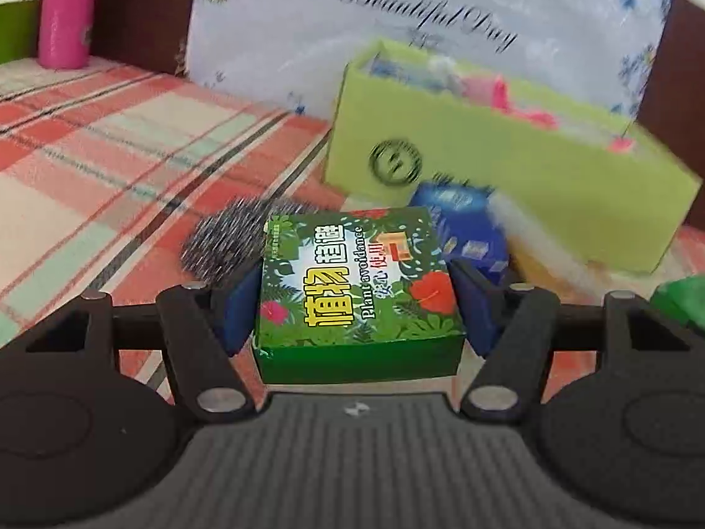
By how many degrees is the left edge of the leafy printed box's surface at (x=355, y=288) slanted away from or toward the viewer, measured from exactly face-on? 0 deg.
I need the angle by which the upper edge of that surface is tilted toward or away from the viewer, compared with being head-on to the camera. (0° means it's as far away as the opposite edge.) 39 deg away.
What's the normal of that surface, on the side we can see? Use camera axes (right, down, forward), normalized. [-0.01, -0.67, -0.74]
